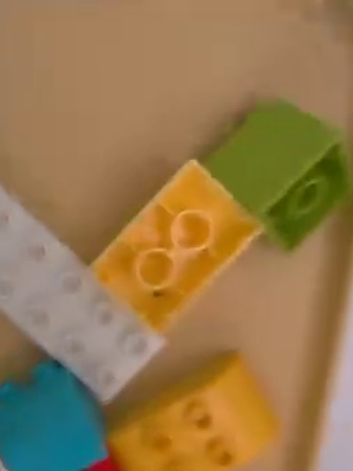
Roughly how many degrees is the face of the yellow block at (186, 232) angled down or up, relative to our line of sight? 4 degrees down
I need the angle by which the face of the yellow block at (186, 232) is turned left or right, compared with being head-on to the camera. 2 degrees left
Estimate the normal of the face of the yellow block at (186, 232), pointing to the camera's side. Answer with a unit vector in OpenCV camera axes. x=-0.06, y=0.07, z=-1.00
